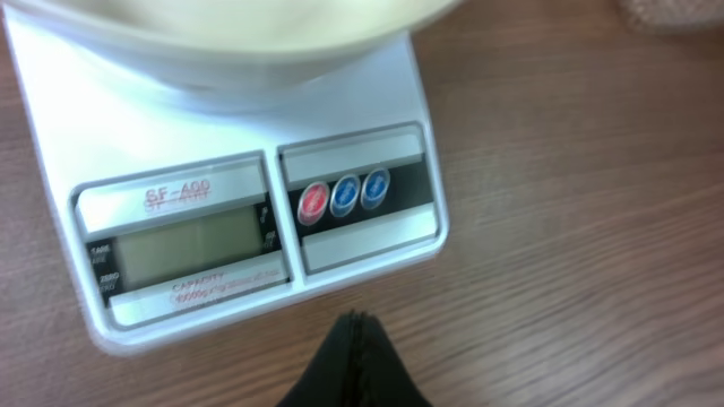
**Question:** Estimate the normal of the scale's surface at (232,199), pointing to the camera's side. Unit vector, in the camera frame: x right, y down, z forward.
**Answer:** x=0.34, y=0.01, z=-0.94

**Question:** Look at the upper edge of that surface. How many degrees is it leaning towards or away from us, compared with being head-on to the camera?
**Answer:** 0 degrees

